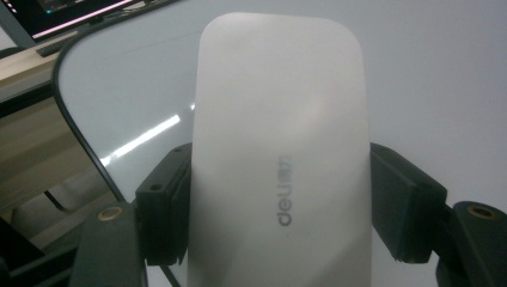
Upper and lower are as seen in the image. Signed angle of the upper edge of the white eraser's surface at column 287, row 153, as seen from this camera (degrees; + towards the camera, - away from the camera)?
-6
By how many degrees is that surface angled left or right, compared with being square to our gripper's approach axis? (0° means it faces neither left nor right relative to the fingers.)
right by 4 degrees
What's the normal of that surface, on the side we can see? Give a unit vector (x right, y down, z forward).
[0.06, -0.14, -0.99]
